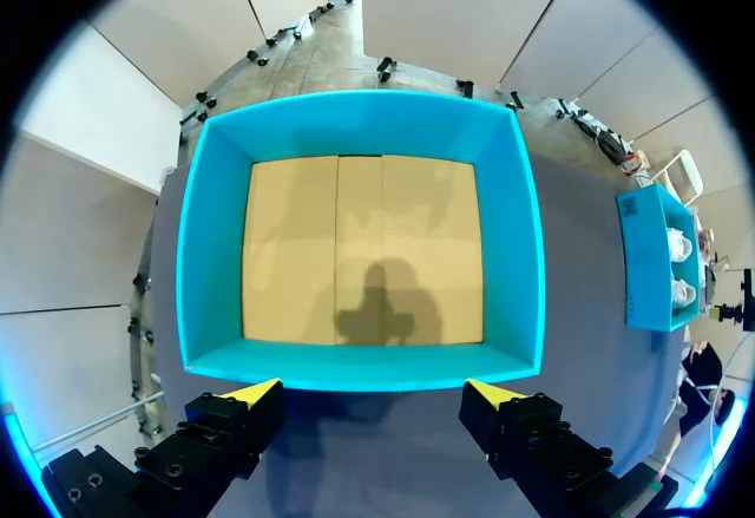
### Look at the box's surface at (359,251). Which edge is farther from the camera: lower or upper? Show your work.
Normal (right, down, forward): (0.02, -0.12, -0.99)
Result: The upper edge

